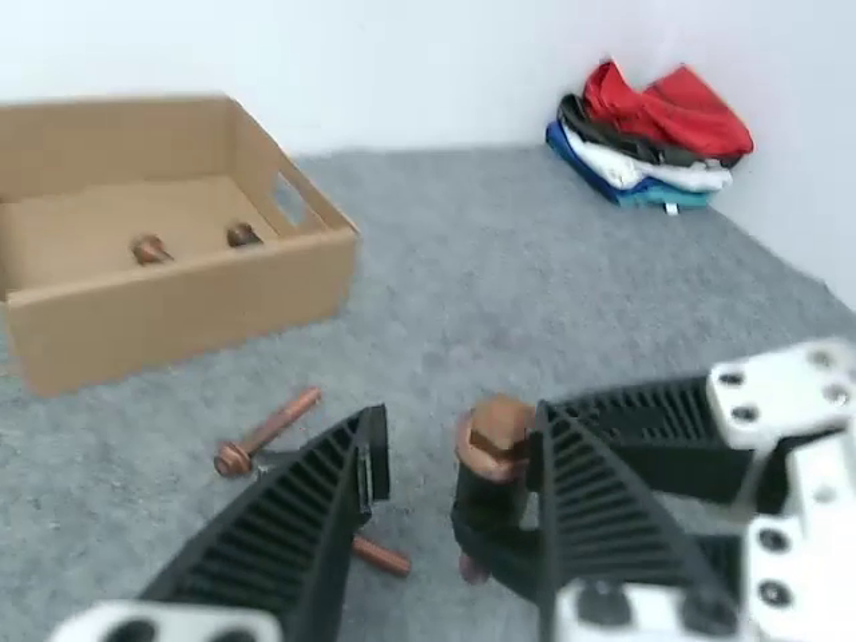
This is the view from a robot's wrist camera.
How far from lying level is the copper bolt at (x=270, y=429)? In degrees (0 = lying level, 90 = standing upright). 7 deg
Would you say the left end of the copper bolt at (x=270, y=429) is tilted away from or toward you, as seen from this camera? Toward
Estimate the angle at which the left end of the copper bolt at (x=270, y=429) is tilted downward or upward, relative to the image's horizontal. 39 deg down
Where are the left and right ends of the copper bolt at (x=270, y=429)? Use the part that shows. (x=218, y=472) and (x=319, y=389)
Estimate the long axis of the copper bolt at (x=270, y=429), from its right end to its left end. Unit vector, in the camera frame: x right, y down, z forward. x=-0.43, y=0.39, z=-0.81
